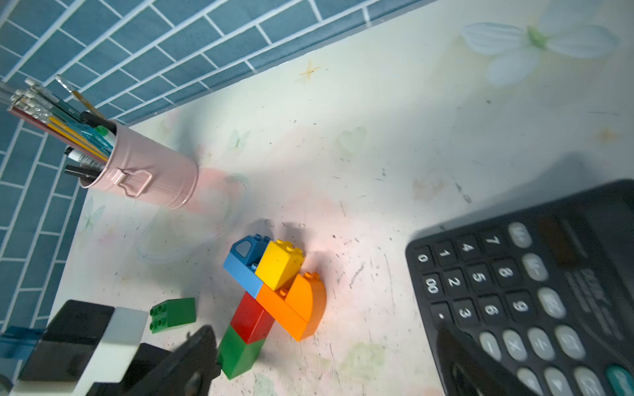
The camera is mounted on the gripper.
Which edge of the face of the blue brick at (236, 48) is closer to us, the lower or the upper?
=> upper
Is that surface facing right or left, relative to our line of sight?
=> left
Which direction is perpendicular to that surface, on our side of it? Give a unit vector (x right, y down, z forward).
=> (-0.10, 0.92, -0.37)
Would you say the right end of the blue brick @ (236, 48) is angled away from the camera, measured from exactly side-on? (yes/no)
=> no
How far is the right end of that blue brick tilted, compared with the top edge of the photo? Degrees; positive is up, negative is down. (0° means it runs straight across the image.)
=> 27
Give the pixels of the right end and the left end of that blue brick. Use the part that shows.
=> (263, 34) and (209, 61)
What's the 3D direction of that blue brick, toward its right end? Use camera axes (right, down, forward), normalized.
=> (0.90, -0.08, -0.43)
